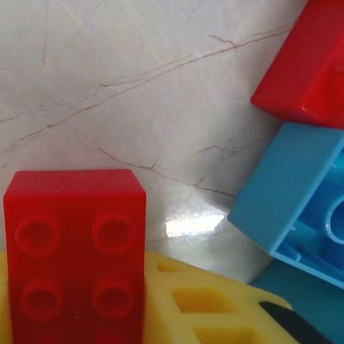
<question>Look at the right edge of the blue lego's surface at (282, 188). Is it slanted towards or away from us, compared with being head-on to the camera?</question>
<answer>Towards us</answer>
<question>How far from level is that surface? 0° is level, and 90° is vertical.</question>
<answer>89°</answer>
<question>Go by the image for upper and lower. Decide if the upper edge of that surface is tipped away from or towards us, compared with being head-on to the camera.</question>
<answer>Away from us</answer>
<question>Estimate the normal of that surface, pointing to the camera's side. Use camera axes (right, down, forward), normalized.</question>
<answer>(-0.81, -0.38, -0.45)</answer>
